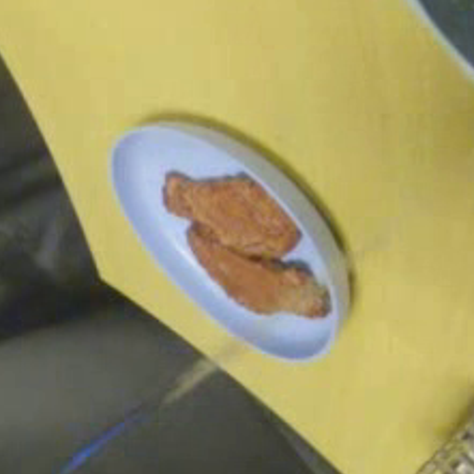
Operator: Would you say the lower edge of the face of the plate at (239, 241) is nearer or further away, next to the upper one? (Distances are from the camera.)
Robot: further away
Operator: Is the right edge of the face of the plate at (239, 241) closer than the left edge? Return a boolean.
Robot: true
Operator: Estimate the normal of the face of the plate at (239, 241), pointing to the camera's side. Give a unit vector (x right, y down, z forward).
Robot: (-0.72, 0.48, -0.50)
